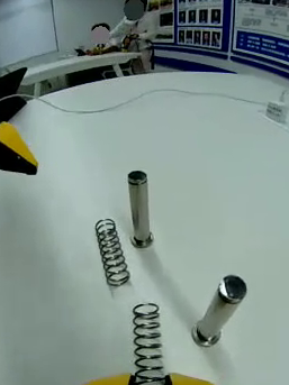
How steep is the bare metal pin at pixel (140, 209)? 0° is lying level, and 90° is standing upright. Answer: 89°.
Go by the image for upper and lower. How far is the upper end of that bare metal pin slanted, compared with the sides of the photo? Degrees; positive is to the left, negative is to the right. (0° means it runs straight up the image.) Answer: 5
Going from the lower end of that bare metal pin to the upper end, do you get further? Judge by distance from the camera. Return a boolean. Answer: False
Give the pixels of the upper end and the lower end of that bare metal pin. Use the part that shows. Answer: (136, 170) and (143, 247)
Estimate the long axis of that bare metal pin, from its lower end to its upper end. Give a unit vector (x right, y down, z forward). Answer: x=-0.06, y=-0.78, z=-0.62
